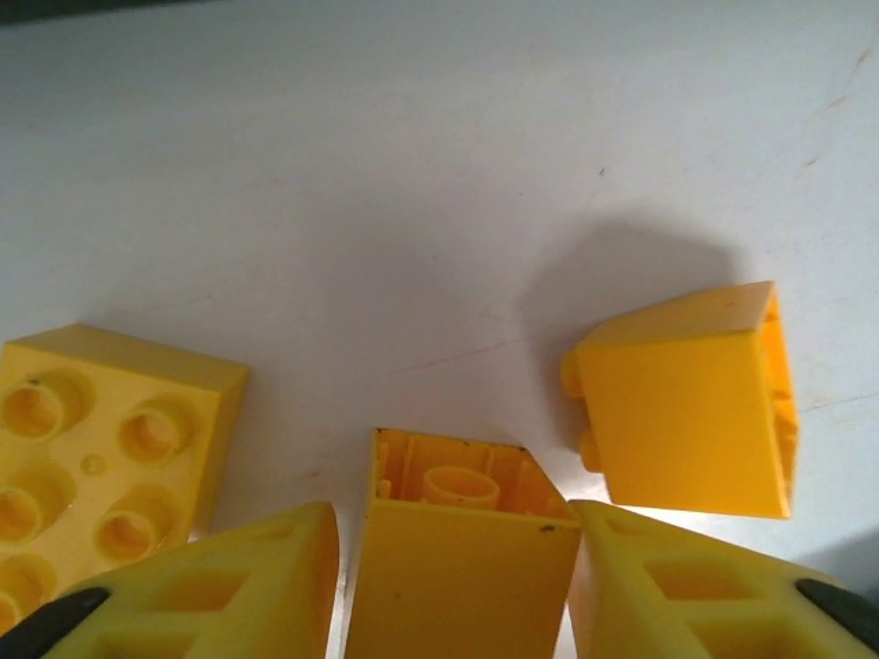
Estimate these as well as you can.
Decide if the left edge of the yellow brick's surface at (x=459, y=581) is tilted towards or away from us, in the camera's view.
towards

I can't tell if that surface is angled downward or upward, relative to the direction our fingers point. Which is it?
up

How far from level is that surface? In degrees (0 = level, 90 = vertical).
0 degrees

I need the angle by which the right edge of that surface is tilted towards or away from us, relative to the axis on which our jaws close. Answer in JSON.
{"direction": "away", "degrees": 7}

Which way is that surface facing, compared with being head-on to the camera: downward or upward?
down

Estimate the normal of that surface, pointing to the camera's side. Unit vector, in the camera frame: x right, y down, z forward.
[0.11, 0.16, -0.98]

